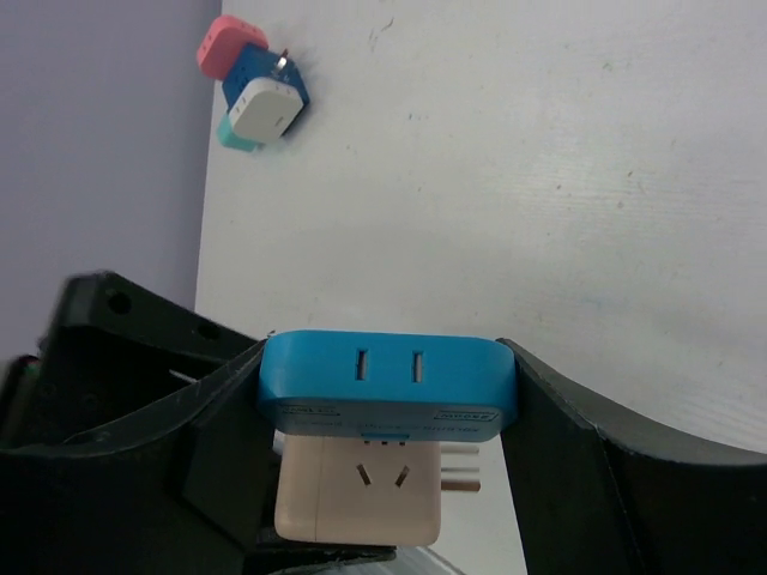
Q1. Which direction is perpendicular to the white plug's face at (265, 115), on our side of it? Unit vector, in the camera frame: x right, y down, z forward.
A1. (0.36, 0.88, -0.31)

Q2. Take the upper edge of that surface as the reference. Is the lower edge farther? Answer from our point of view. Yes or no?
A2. Yes.

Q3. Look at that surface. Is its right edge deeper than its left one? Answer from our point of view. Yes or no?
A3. Yes.

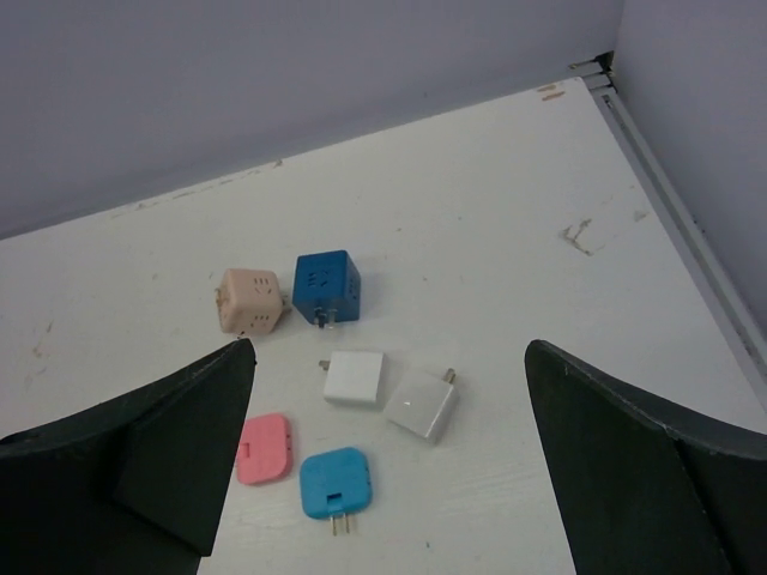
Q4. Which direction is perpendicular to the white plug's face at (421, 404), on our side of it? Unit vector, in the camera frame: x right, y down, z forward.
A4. (-0.22, -0.49, -0.84)

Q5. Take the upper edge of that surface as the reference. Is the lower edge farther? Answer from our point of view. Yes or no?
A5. No.

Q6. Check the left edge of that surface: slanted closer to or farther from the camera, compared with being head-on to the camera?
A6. Farther from the camera.

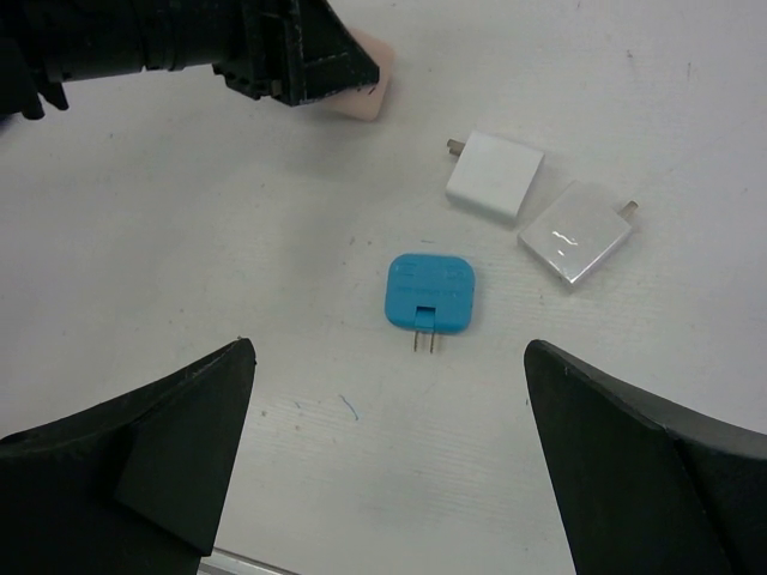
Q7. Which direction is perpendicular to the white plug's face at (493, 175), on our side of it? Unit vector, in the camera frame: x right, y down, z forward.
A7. (-0.29, -0.13, -0.95)

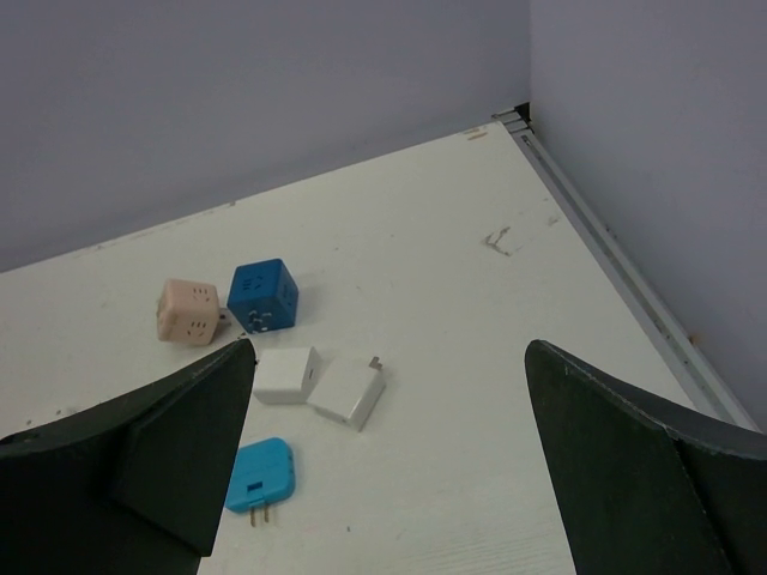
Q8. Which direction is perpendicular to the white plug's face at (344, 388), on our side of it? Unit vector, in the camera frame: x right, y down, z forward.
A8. (-0.22, -0.64, -0.73)

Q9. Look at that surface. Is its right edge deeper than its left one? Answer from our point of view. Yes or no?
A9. No.

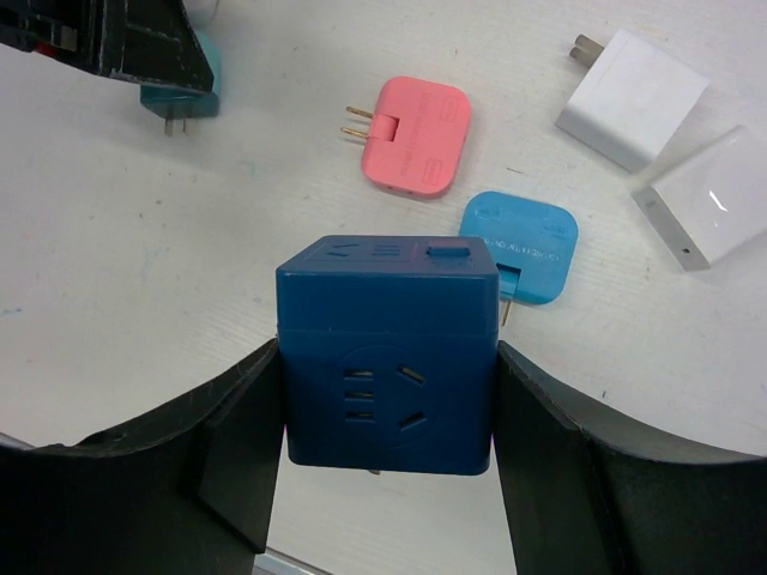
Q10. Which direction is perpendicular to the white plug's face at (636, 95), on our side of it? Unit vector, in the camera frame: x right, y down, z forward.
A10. (-0.17, -0.02, -0.99)

